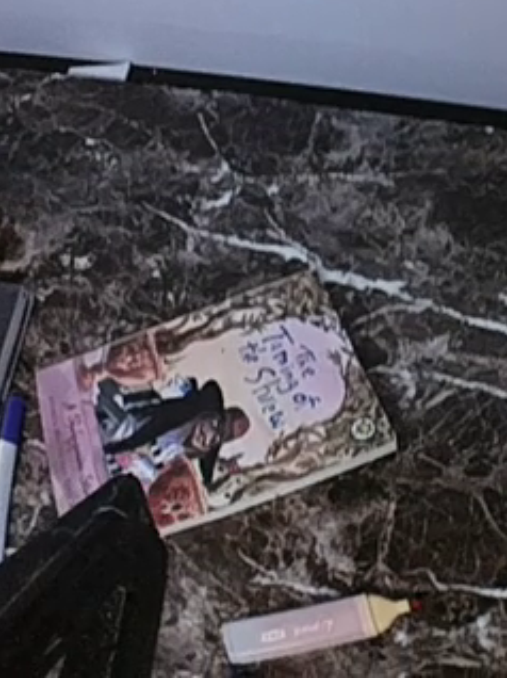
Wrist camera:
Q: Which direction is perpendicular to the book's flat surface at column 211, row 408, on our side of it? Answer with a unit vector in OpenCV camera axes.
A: [-0.21, -0.52, -0.83]
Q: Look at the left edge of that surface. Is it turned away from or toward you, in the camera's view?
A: away from me
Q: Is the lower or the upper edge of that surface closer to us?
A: the lower edge
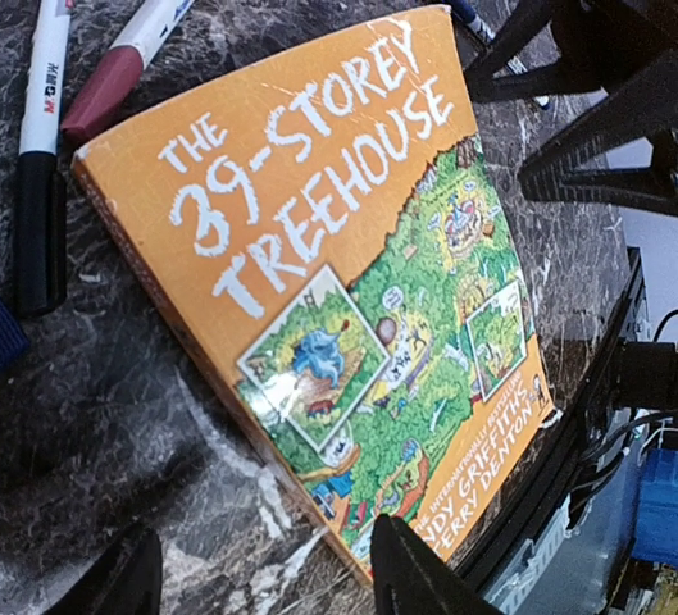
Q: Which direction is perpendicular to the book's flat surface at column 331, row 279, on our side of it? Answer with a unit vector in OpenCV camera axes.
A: [0.61, 0.03, -0.79]
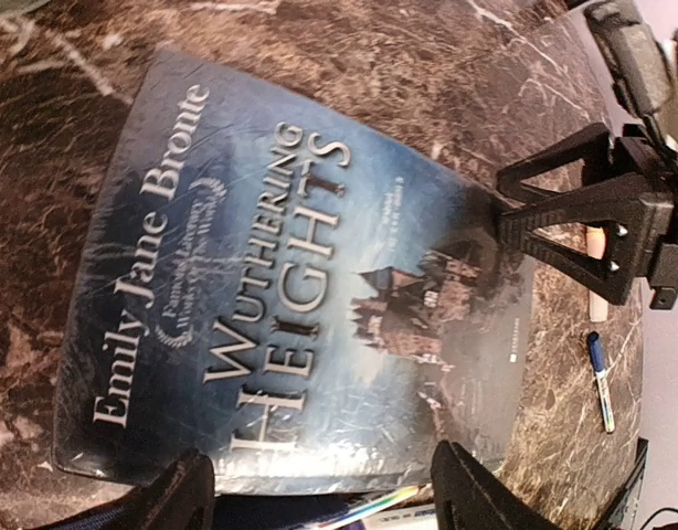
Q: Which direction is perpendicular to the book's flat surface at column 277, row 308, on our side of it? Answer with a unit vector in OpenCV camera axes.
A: [0.50, -0.08, -0.86]
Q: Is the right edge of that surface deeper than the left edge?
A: yep
